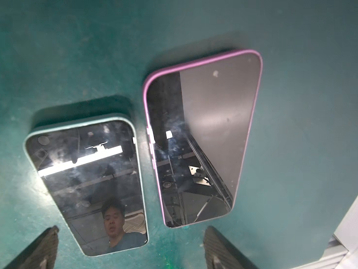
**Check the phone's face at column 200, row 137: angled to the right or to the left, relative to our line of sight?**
right

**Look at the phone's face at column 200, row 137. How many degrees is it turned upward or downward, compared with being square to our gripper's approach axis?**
6° down

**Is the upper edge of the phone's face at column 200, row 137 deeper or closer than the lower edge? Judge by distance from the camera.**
closer

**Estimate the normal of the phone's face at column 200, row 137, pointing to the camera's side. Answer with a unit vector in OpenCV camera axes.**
(0.34, 0.50, -0.80)

